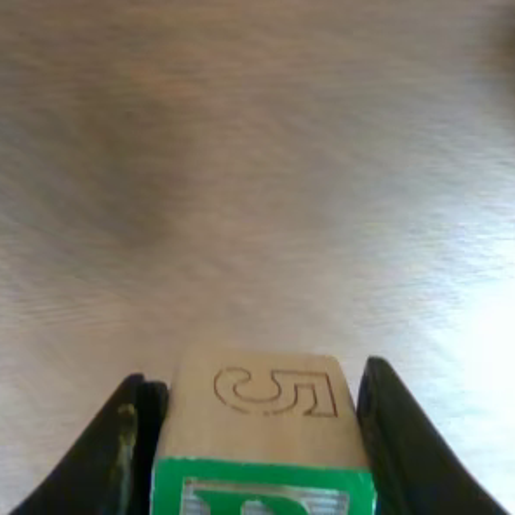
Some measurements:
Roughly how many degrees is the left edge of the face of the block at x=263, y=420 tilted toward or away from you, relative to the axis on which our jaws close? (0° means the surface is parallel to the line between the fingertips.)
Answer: 4° toward me
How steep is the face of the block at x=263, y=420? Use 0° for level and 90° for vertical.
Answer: 83°
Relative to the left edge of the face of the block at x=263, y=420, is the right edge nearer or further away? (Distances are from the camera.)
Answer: Further away
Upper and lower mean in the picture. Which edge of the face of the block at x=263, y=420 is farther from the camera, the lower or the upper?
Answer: The upper edge
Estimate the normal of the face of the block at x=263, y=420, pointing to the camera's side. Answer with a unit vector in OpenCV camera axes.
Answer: (0.08, -0.94, -0.33)
